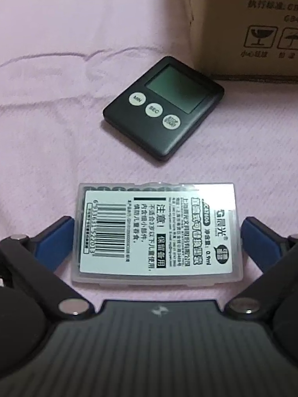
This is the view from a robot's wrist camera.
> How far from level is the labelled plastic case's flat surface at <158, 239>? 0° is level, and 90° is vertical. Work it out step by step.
Normal (right, down, forward): (0.00, -0.31, -0.95)
Up: (-0.02, -0.31, -0.95)
Result: 1 degree
